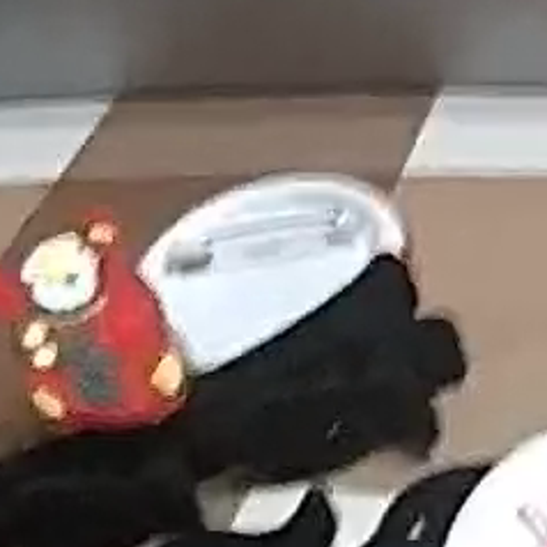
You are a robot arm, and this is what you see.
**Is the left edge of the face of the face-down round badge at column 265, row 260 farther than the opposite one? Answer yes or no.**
yes

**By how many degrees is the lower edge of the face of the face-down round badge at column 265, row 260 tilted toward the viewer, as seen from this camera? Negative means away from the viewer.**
50

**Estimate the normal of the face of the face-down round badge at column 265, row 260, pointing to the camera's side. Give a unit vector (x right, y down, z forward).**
x=-0.29, y=-0.73, z=-0.63

